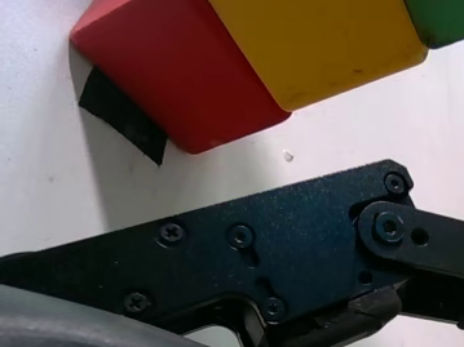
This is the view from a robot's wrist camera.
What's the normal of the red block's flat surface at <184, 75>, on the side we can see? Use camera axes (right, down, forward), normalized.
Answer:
(-0.31, 0.66, -0.69)
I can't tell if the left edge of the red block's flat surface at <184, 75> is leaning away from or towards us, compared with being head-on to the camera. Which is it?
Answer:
away
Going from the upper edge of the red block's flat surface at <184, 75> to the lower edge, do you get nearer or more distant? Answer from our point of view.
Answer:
more distant
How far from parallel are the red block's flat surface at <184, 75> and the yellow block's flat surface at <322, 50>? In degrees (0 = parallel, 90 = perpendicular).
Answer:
2°
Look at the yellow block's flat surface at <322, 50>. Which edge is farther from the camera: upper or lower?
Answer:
lower
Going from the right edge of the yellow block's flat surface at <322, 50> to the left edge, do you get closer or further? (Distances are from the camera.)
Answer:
further
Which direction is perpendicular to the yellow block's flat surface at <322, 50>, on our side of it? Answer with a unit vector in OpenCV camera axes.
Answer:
(-0.33, 0.63, -0.70)
